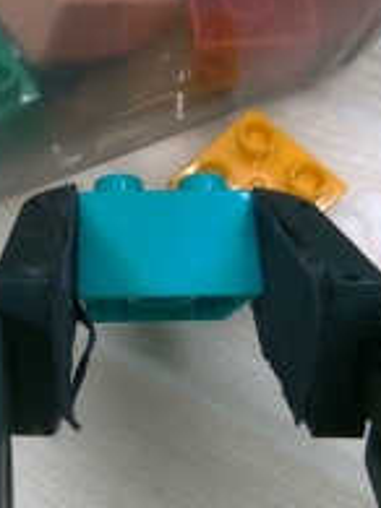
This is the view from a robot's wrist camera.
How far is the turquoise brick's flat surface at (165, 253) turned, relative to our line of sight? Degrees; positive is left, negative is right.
-6

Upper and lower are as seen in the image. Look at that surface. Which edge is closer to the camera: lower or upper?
The lower edge.

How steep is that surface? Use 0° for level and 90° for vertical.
3 degrees.

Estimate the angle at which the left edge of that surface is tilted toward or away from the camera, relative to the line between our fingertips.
Toward the camera by 1 degree.

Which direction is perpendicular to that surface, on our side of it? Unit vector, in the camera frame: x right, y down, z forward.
(0.14, -0.28, -0.95)

